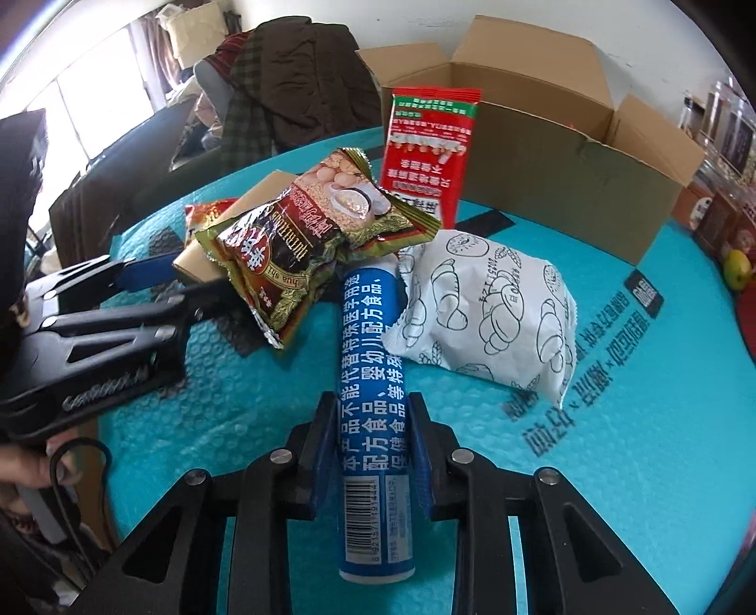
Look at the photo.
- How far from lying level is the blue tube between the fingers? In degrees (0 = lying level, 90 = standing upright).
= 2°.
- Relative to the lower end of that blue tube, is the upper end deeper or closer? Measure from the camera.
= Deeper.
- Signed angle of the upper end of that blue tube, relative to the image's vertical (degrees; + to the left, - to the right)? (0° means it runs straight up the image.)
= 2
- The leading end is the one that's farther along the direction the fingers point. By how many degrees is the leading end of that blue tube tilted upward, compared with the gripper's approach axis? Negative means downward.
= 45
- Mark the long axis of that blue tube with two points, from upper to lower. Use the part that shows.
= (366, 267) and (379, 584)
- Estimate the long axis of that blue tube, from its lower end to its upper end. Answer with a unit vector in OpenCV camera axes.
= x=-0.05, y=-0.84, z=0.55
